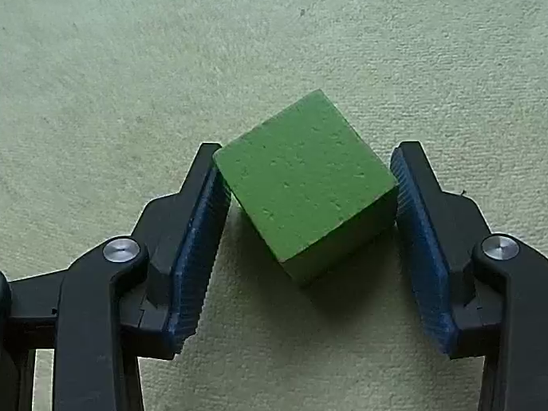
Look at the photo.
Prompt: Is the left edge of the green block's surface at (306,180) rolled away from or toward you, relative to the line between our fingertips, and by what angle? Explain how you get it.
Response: Normal (right, down, forward): (-0.17, -0.36, -0.92)
Line between the fingertips: (1.00, 0.01, -0.07)
Result: 6 degrees away from me

